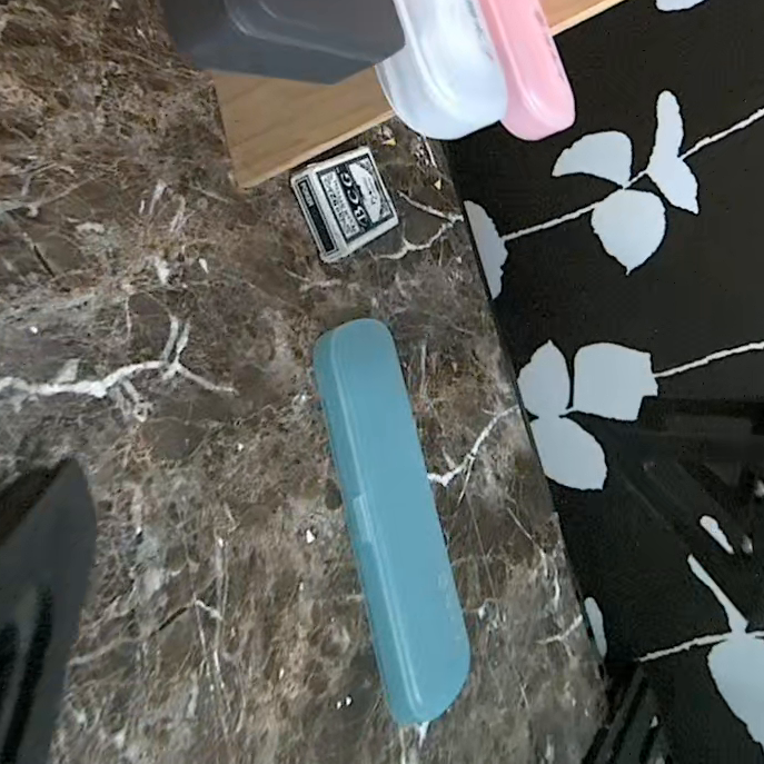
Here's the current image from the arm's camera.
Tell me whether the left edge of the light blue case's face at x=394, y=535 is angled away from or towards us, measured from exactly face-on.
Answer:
towards
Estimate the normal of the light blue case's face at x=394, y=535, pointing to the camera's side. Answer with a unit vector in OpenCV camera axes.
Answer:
[0.78, -0.24, -0.58]
